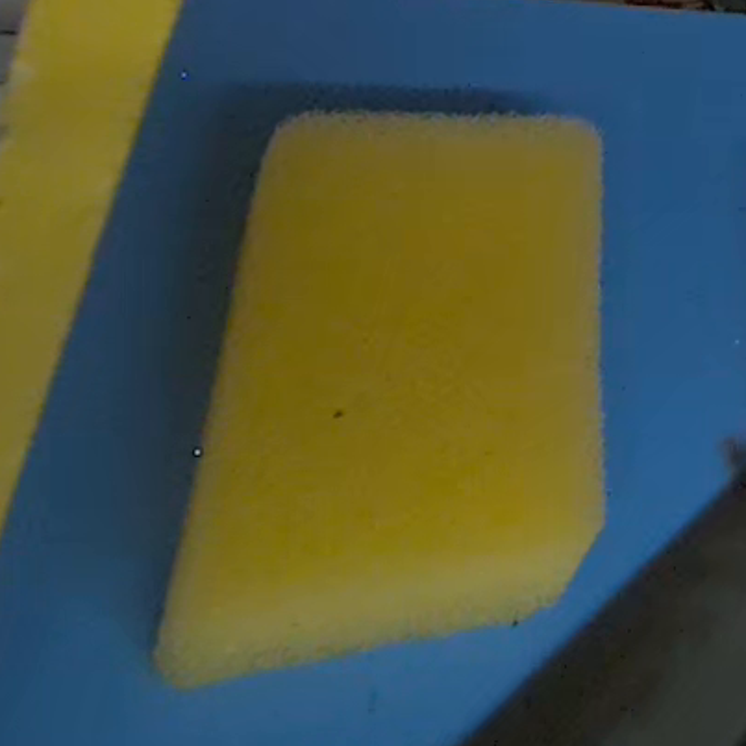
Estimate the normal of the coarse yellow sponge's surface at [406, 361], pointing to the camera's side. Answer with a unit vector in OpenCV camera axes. (0.13, -0.51, -0.85)
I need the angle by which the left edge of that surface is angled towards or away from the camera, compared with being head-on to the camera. 10° towards
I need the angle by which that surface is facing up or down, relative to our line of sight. 31° up
